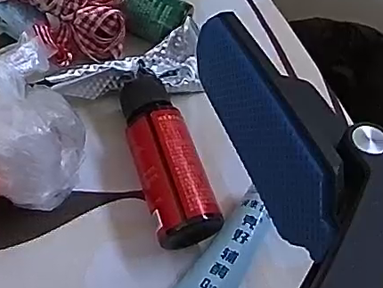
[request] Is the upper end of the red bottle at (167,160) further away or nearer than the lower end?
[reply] Further away
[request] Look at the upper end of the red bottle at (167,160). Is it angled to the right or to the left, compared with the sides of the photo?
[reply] To the left
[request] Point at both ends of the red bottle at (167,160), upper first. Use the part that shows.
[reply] (136,76) and (195,244)
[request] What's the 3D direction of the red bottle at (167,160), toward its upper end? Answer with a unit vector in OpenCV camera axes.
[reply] (-0.34, -0.80, 0.49)
